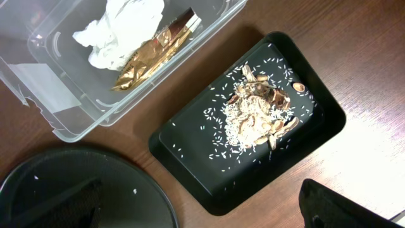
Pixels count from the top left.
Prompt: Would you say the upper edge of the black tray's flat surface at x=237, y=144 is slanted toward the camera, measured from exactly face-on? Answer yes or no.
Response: Yes.

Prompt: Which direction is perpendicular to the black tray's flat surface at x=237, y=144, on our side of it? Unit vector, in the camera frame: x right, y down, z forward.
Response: [-0.05, 0.21, -0.98]

